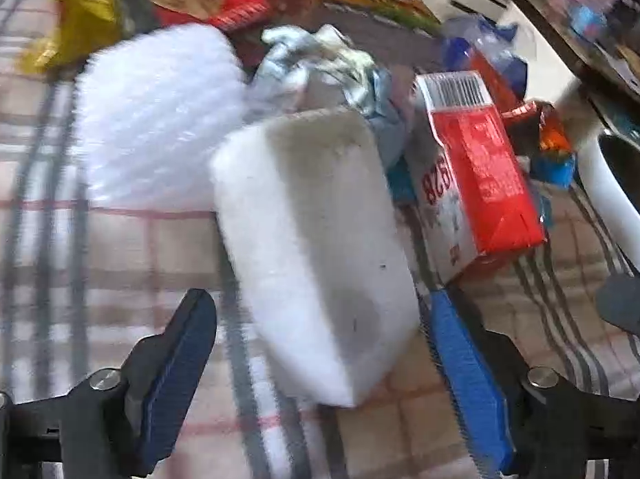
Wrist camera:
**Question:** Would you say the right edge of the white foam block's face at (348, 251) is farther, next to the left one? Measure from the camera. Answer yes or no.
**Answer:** Yes

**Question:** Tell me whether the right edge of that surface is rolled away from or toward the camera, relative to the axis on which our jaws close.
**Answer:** Away

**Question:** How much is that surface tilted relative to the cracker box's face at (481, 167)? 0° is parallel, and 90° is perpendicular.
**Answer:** 44°

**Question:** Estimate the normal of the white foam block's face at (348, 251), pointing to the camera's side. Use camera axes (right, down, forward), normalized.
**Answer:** [0.63, -0.09, -0.77]

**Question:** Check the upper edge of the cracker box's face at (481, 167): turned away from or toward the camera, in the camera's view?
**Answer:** Away

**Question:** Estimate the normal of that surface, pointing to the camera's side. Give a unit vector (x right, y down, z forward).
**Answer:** [-0.07, -0.32, -0.95]

